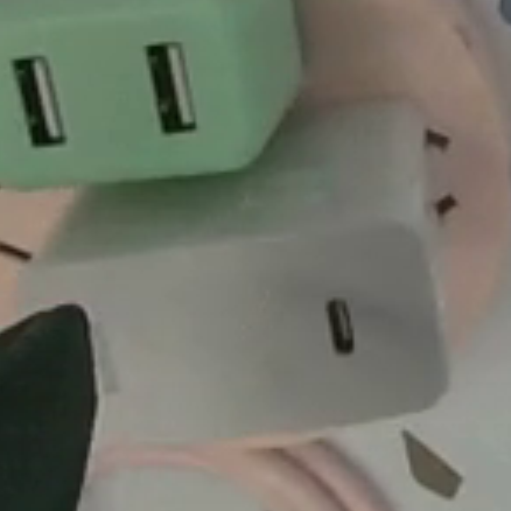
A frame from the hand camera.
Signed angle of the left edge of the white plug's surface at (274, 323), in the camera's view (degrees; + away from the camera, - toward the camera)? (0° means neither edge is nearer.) 8
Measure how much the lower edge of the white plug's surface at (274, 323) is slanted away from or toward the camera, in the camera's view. Away by 25 deg
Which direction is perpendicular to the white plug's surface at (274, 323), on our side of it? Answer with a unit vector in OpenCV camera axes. x=-0.14, y=0.37, z=-0.92
